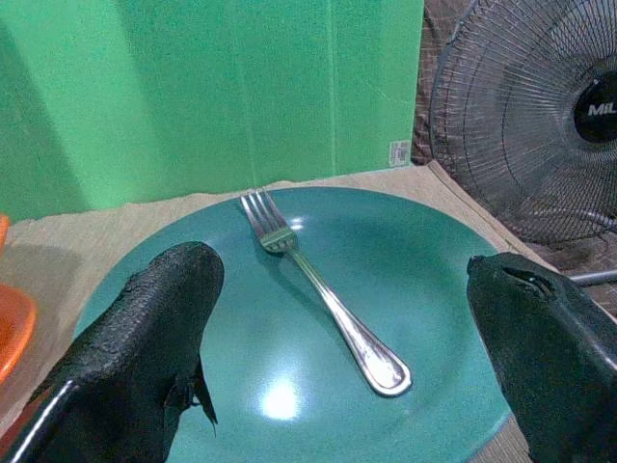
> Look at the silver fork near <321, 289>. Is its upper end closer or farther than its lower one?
Farther.
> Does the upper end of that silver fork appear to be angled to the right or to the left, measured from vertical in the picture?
Left.
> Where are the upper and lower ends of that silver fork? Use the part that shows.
<246, 192> and <401, 393>
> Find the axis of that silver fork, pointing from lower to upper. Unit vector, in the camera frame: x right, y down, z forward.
[-0.46, -0.51, 0.73]
